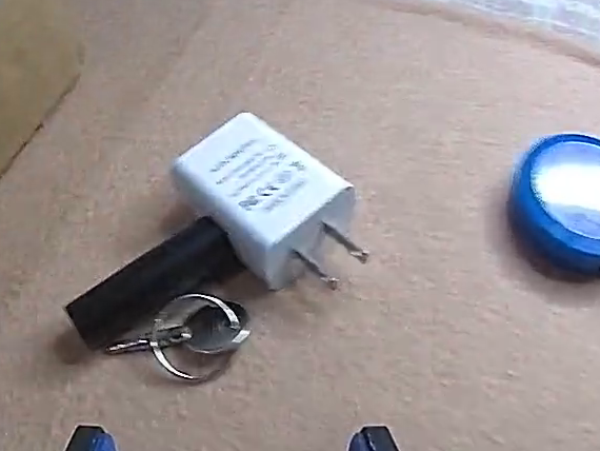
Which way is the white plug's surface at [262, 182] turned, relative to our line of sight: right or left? Left
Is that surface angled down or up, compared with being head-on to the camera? Up
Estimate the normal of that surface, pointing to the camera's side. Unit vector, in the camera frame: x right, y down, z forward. [-0.08, -0.57, -0.82]
